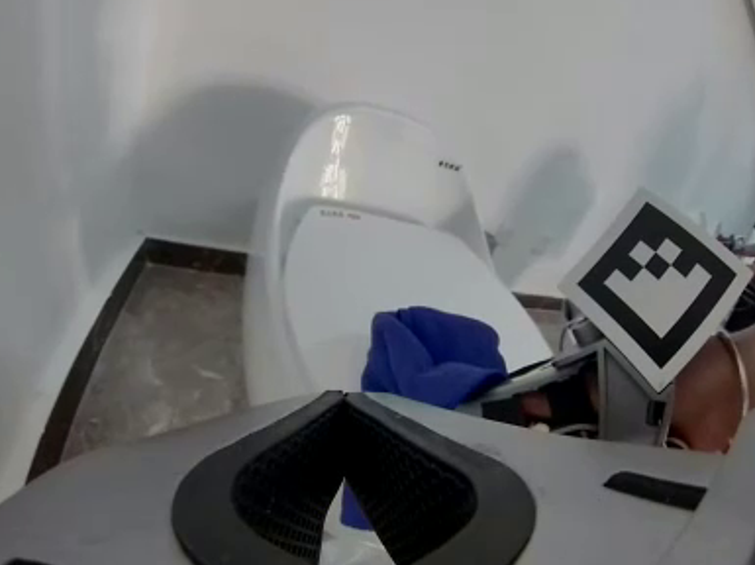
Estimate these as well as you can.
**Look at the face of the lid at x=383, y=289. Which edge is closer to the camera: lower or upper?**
The lower edge

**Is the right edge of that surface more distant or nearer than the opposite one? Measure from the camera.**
More distant

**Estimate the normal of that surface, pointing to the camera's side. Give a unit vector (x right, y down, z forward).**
[0.41, -0.67, -0.62]

